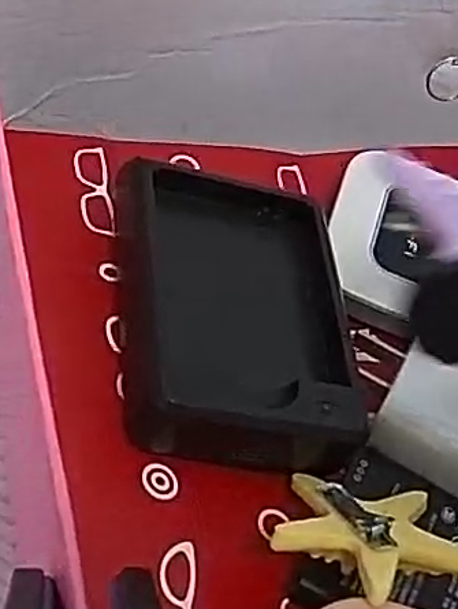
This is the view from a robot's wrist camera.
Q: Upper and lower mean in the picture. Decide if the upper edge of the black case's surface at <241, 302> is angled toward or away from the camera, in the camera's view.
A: away
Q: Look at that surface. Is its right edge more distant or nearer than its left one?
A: more distant
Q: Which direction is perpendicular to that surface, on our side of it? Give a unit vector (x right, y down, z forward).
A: (0.37, -0.59, -0.72)
